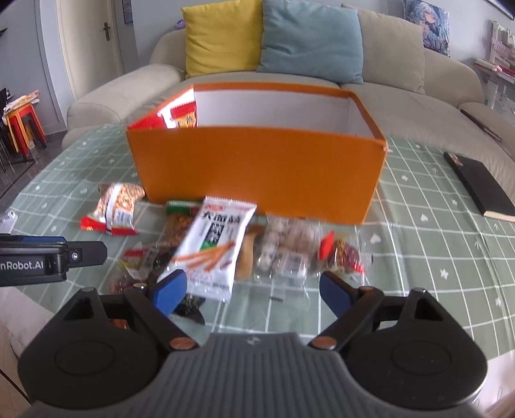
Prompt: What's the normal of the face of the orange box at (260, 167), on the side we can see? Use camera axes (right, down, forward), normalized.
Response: [-0.18, 0.67, -0.73]

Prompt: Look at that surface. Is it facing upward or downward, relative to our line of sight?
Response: down

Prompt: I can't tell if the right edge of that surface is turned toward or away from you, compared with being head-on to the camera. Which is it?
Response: toward

